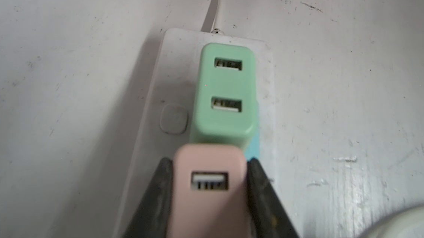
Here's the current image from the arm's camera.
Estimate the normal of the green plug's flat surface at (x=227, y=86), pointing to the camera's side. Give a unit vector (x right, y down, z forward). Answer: (0.14, -0.34, -0.93)
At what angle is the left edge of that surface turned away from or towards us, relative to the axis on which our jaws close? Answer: 7 degrees towards.
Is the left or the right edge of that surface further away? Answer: Right.
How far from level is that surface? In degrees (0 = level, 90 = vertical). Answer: 3 degrees.
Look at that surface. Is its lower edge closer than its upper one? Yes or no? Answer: Yes.
